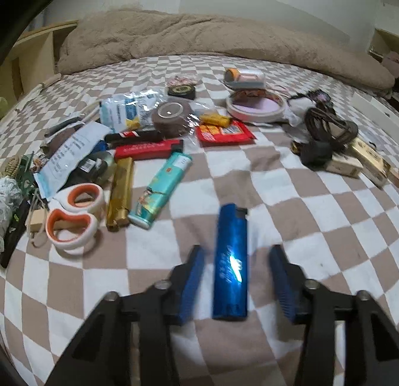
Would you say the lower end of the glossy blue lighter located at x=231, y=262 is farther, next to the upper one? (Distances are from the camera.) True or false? false
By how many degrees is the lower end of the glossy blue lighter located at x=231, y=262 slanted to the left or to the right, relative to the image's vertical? right by 1°
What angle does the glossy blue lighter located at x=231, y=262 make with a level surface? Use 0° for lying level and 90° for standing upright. 2°
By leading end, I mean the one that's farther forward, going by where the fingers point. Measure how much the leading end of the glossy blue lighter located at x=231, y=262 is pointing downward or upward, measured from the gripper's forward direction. up by 40°
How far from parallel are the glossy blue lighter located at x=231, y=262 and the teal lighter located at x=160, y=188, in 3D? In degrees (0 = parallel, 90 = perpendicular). 18°
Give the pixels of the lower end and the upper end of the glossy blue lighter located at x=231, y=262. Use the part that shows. x=232, y=320 and x=230, y=203
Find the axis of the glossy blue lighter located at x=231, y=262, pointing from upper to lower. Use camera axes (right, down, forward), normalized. [-0.10, 0.79, -0.61]
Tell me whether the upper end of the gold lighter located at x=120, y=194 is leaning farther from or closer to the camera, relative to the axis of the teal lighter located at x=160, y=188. farther
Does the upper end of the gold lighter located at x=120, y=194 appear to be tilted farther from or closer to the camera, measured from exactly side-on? farther
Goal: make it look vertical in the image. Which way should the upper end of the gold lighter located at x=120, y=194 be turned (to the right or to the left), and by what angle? turn it left by 8°
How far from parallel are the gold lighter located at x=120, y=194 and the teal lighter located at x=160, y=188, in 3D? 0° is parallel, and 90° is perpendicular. 34°
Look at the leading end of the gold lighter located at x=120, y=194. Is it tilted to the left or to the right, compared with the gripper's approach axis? left
